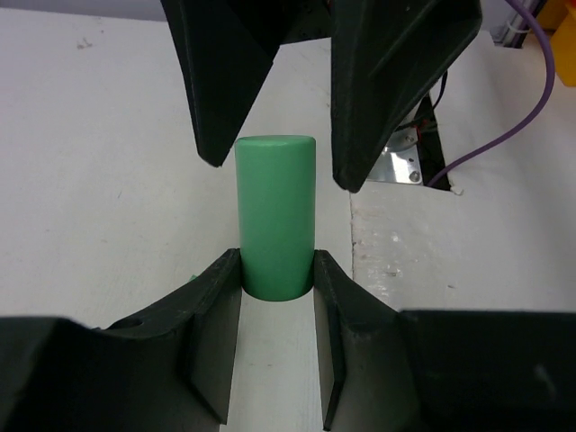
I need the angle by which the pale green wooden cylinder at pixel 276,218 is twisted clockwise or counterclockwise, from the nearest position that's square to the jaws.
2° CCW.
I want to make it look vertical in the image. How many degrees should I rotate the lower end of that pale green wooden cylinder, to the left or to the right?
Turn it 2° left.
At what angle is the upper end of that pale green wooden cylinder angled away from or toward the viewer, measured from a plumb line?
38° away.
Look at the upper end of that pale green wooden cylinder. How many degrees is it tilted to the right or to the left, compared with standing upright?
3° left.
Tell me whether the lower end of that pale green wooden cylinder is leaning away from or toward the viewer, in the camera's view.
Away.
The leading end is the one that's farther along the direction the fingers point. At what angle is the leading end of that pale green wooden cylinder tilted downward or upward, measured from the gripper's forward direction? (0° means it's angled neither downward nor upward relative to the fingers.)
60° up.
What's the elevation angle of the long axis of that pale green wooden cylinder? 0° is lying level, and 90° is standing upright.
52°.
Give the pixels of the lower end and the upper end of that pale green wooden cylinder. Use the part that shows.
279,301 and 274,135
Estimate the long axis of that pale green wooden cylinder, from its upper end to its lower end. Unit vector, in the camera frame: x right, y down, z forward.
[0.02, 0.95, 0.30]
